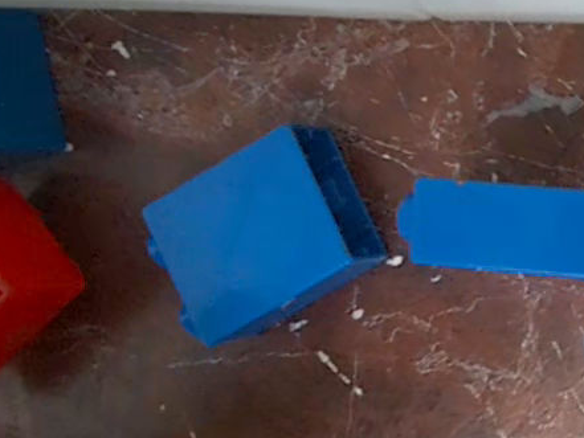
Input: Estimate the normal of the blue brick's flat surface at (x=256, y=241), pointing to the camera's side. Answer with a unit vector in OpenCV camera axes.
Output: (-0.57, 0.02, -0.82)
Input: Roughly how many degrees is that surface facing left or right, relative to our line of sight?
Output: left by 36 degrees
